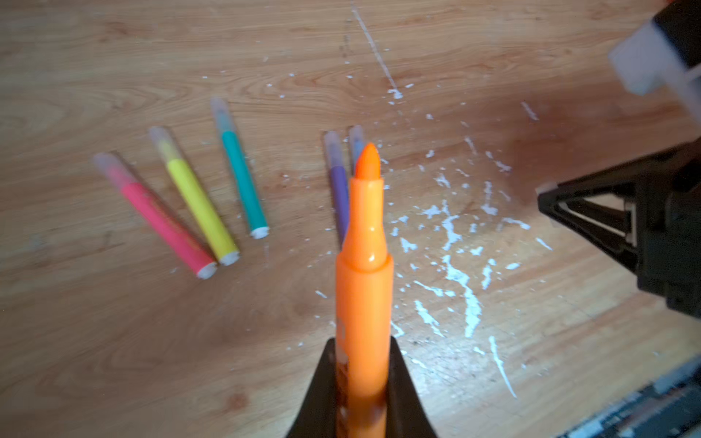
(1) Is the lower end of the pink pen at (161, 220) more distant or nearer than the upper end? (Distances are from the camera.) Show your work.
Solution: Ends: lower (212, 274); upper (98, 153)
Axis, upper to lower (right, down, forward): x=0.74, y=0.66, z=-0.08
Result: Nearer
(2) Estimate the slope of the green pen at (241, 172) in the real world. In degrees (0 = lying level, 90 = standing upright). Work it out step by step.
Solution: Ends: lower (262, 237); upper (216, 97)
Axis, upper to lower (right, down, forward): x=0.39, y=0.90, z=-0.19
Up: x=0.13, y=-0.24, z=-0.96
Result: 1°
